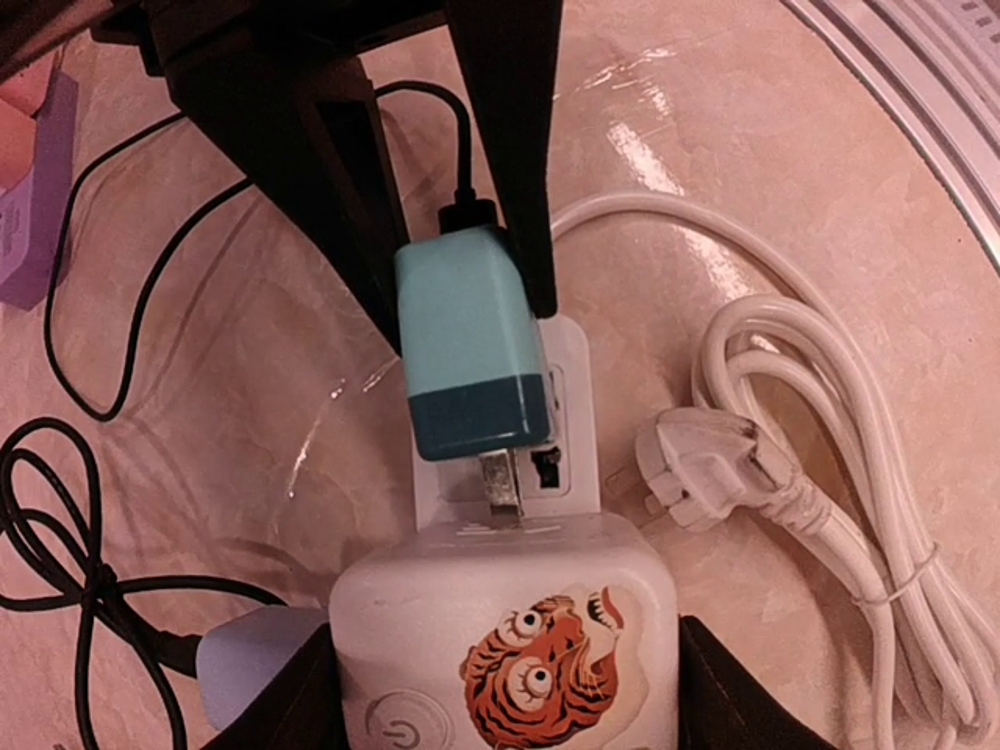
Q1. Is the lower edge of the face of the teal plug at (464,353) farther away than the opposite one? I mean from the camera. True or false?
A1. false

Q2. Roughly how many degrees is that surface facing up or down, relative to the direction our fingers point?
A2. 34 degrees up

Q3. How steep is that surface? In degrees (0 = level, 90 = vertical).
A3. 1 degree

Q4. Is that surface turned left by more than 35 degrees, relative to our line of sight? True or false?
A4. false

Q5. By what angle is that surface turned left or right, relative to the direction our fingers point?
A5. 10 degrees left

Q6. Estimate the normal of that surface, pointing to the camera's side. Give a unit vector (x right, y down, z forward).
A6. [-0.16, -0.13, -0.98]

